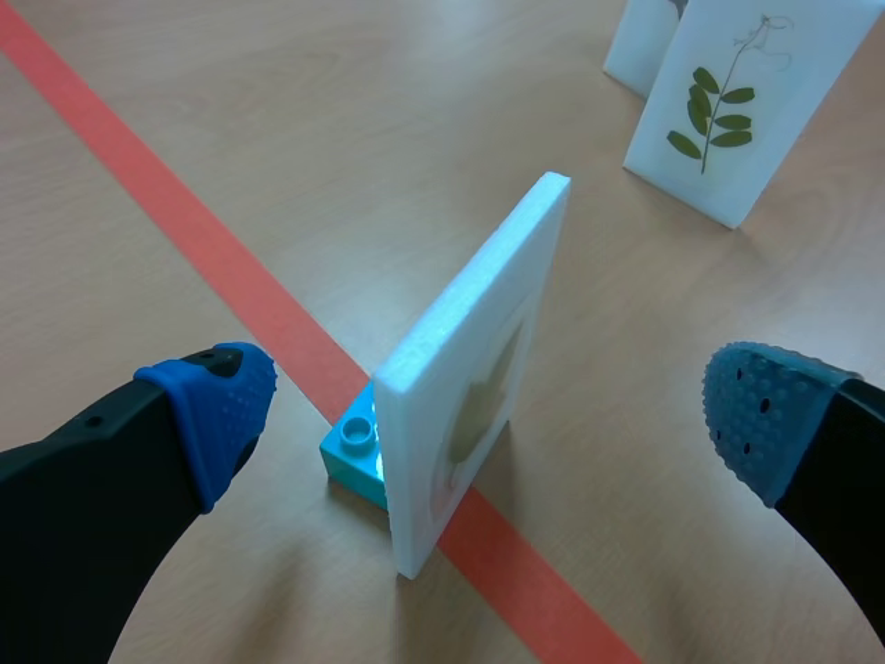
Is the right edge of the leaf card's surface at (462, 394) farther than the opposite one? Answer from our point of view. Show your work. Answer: Normal (right, down, forward): (0.86, 0.41, -0.31)
Result: yep
